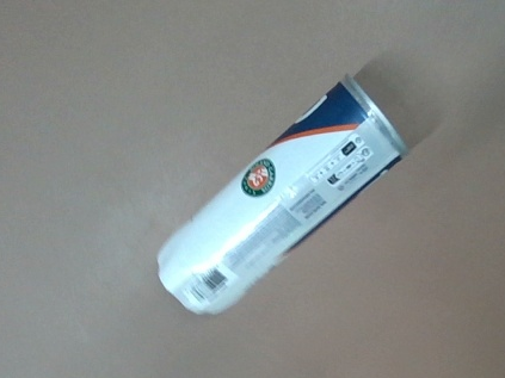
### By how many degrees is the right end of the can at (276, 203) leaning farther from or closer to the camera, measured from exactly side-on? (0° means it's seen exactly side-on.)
Closer by 15 deg.

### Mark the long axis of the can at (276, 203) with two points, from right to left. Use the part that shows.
(380, 108) and (174, 297)

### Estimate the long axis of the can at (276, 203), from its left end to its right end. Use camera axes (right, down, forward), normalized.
[0.71, -0.66, -0.25]

